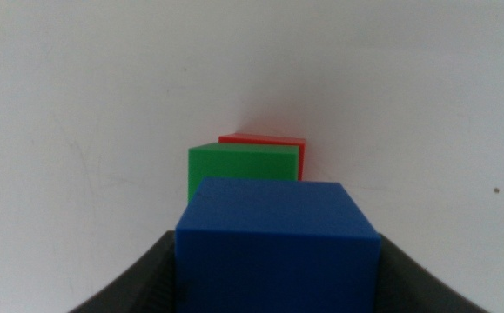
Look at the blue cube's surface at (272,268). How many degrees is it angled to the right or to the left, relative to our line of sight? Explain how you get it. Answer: Normal (right, down, forward): x=0.03, y=0.13, z=-0.99
Result: 5° right
